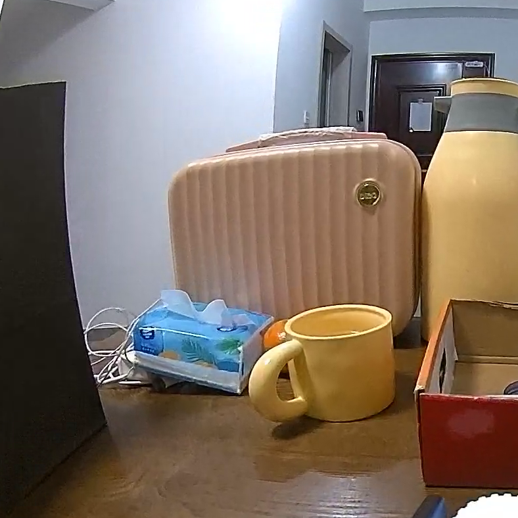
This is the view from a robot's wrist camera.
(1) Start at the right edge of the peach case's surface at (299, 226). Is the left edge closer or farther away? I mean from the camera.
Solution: farther away
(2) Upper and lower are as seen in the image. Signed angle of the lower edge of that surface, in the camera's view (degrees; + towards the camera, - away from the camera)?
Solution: -6
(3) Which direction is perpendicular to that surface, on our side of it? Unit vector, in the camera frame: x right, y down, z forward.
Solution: x=-0.37, y=0.17, z=-0.91
